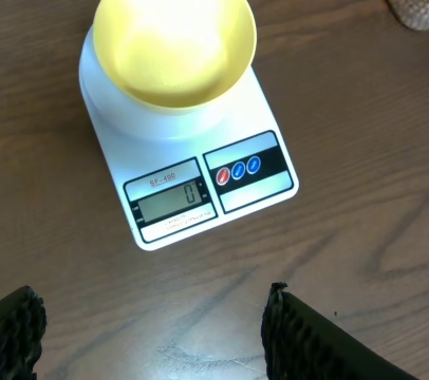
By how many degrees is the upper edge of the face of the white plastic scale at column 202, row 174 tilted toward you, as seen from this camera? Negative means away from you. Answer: -7
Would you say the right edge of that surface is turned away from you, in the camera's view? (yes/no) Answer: yes
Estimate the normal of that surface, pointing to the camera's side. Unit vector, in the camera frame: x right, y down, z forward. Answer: (0.22, -0.07, -0.97)
